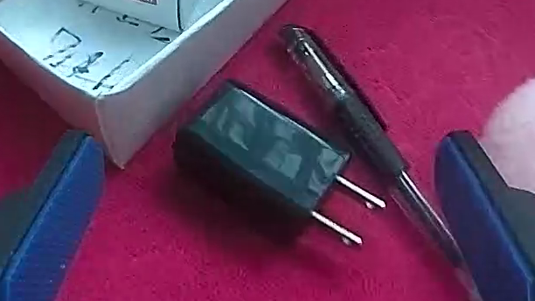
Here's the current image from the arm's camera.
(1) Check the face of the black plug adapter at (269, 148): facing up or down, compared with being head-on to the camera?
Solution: up
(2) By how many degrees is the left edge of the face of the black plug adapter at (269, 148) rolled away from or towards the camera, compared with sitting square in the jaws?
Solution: towards the camera by 3°
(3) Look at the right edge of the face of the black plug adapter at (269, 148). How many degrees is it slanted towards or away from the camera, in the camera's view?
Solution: away from the camera by 4°
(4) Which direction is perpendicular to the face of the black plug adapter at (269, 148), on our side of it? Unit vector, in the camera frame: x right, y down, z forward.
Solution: [0.06, -0.47, -0.88]
